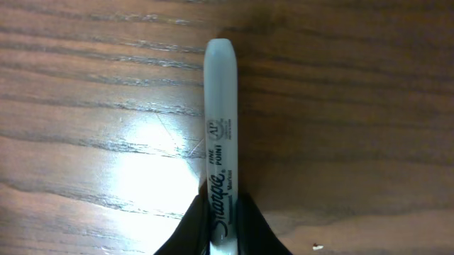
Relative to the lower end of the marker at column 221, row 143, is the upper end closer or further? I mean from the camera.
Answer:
closer
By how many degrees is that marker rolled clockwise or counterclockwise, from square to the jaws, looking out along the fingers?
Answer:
counterclockwise by 1°
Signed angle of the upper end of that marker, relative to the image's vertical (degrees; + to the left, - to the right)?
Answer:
1
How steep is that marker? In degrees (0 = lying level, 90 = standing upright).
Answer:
7°
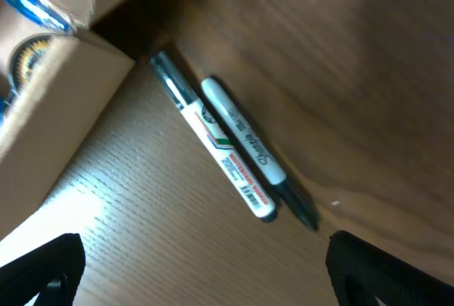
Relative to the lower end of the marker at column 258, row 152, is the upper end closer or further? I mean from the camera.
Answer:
closer
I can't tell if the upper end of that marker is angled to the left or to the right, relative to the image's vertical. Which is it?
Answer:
to the left
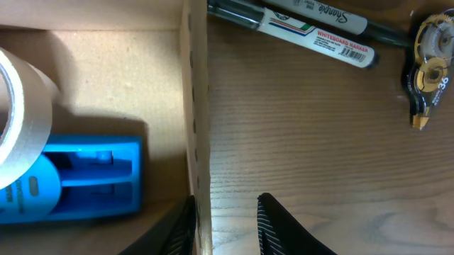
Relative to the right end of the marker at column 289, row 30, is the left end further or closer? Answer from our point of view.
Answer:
closer
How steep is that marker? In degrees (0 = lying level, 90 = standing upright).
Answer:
2°
